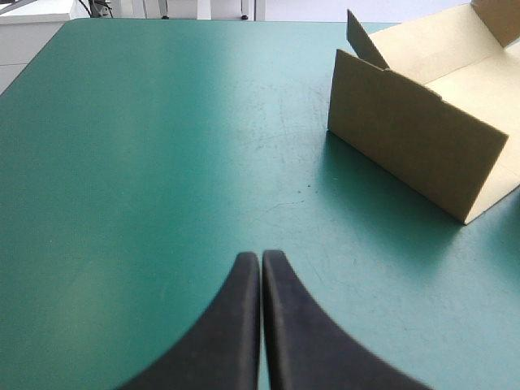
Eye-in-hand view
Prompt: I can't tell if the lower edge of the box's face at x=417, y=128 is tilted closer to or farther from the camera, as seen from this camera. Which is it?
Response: farther from the camera

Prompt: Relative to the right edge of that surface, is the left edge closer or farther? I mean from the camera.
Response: farther

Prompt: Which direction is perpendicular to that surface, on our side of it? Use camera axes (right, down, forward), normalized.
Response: [-0.81, 0.45, -0.37]

